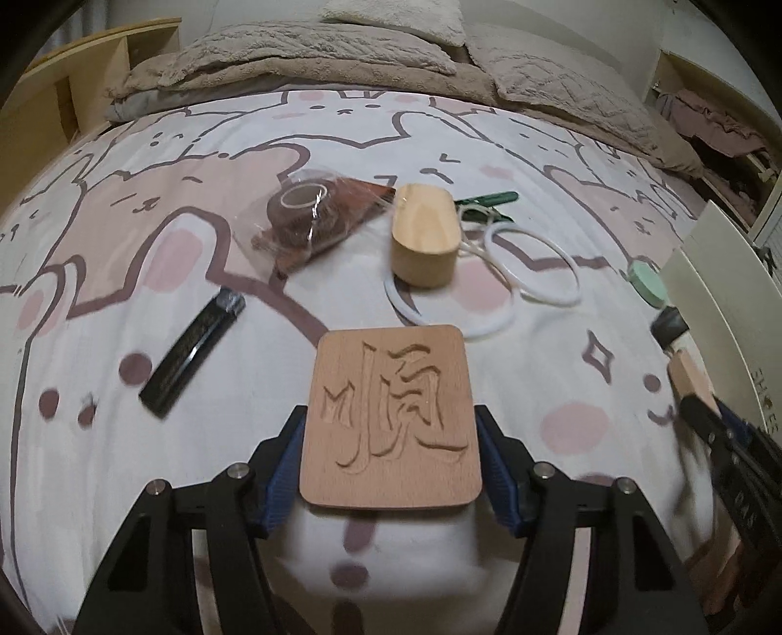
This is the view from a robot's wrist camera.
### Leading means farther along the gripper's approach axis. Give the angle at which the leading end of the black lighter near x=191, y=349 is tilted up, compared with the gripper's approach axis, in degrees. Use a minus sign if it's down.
38

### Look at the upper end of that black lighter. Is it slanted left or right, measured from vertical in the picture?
right

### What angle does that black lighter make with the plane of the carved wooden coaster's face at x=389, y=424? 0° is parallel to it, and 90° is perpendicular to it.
1 deg

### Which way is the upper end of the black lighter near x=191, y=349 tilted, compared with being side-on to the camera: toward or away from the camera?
away

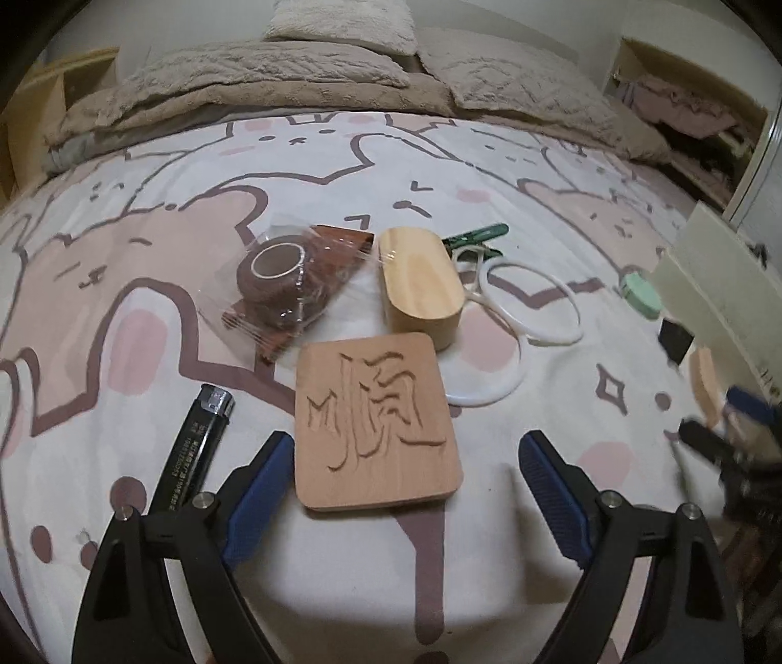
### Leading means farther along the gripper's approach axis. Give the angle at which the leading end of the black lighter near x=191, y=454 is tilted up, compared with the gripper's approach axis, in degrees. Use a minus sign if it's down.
34

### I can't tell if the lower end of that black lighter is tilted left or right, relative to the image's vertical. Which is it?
left

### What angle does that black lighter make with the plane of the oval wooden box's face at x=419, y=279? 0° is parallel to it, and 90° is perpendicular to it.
3 deg

